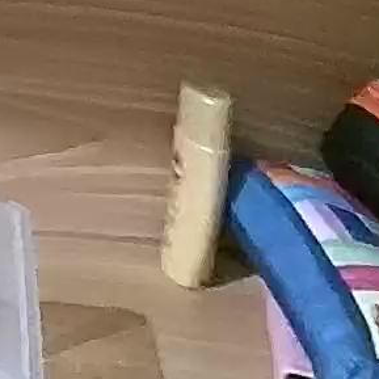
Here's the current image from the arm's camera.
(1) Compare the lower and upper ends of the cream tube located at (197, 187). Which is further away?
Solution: Lower
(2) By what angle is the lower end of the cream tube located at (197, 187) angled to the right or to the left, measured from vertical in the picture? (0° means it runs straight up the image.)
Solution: Left by 6 degrees
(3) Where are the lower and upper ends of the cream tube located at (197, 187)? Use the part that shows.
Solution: (183, 288) and (205, 85)
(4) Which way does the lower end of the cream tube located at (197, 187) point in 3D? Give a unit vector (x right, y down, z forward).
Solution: x=-0.15, y=0.93, z=0.34
